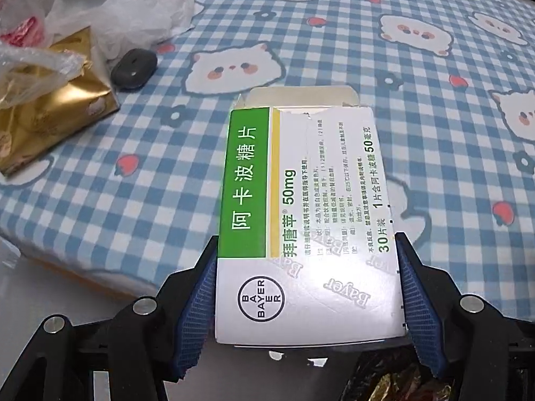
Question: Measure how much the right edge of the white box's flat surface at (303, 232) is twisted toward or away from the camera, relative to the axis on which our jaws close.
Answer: 0 degrees

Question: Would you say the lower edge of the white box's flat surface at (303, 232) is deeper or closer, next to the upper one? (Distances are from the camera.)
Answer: closer

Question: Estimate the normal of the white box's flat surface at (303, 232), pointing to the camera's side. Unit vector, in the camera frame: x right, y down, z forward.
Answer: (-0.09, -0.40, -0.91)

